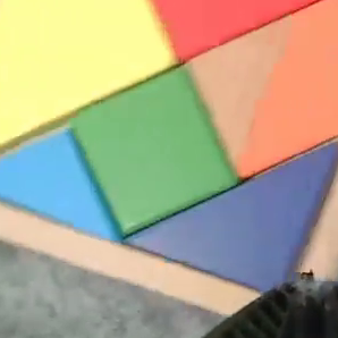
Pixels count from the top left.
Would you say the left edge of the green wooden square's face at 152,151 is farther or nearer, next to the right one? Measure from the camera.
farther

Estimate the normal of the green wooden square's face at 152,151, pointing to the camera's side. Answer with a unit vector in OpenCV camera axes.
x=-0.30, y=0.02, z=-0.95

